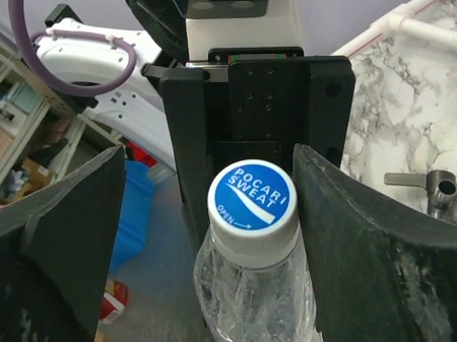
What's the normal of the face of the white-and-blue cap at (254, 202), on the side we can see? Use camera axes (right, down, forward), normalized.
(-0.14, -0.55, -0.82)
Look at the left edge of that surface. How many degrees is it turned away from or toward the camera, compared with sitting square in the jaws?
7 degrees away
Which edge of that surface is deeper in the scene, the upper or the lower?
upper
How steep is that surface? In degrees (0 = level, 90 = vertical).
35 degrees
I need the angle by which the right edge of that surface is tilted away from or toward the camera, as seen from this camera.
6 degrees toward
